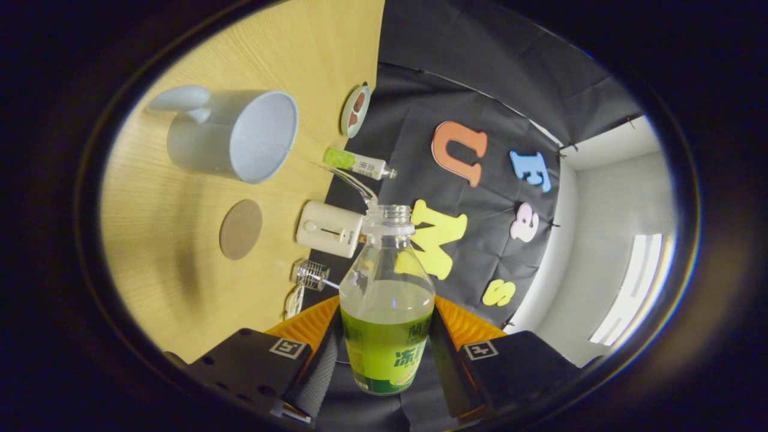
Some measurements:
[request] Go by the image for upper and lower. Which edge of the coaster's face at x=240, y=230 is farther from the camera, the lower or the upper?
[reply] Lower.
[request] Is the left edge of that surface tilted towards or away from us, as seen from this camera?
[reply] Towards.
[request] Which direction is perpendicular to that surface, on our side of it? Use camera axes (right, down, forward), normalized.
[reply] x=0.96, y=0.29, z=0.03
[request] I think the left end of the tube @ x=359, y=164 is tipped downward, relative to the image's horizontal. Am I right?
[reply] No.
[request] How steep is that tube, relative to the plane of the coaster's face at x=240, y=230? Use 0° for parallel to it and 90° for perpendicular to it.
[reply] 87 degrees.
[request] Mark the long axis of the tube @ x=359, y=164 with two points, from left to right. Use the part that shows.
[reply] x=323, y=155 and x=395, y=175
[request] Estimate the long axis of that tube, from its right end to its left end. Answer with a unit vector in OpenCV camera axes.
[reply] x=-0.94, y=-0.33, z=-0.06
